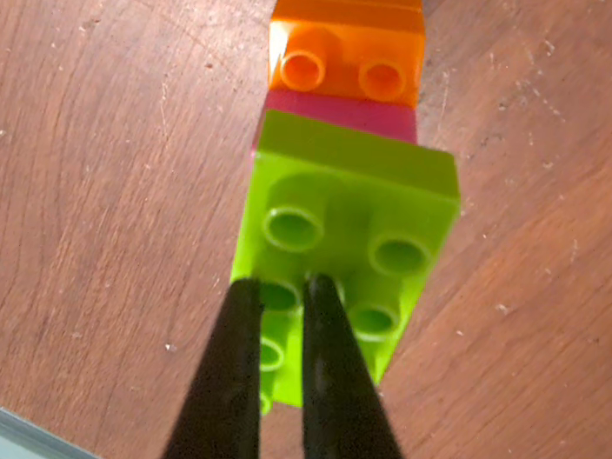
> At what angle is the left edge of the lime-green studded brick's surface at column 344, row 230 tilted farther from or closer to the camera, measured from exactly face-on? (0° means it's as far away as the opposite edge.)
Farther by 5 deg
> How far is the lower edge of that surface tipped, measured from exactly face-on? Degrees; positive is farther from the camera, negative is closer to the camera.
36
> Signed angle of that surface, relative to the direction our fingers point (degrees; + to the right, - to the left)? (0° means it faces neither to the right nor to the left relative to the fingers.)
-8
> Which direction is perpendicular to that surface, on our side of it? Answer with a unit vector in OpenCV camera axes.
[-0.12, 0.59, -0.80]
